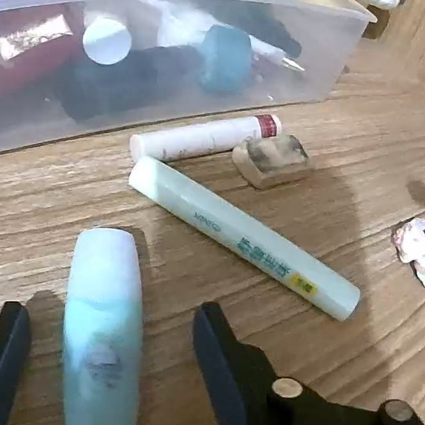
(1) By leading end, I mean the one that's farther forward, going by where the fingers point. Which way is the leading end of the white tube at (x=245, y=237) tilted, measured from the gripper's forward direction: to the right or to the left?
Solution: To the left
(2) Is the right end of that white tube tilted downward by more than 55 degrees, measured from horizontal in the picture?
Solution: No
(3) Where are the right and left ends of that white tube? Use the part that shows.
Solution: (x=353, y=309) and (x=134, y=167)
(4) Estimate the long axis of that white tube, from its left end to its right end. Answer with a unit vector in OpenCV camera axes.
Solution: x=0.85, y=0.53, z=-0.08
